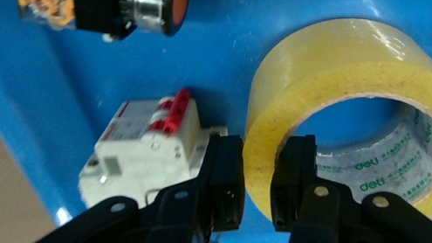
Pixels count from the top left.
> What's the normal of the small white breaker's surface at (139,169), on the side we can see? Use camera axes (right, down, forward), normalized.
(-0.12, 0.64, -0.76)
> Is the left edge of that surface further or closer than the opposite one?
Further
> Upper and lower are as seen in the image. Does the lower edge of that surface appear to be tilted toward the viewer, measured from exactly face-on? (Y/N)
N
